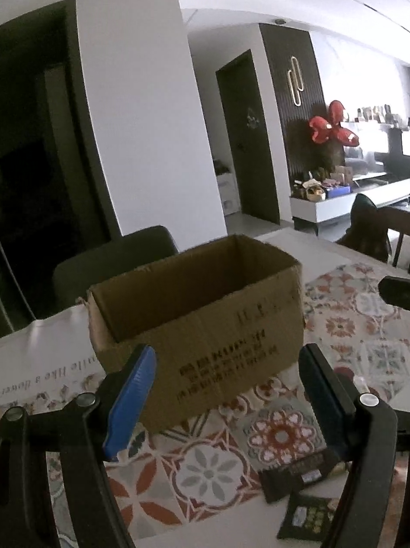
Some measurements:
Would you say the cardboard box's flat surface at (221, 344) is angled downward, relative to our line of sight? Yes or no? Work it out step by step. Normal (right, down, forward): (0.39, 0.37, -0.85)
Result: yes
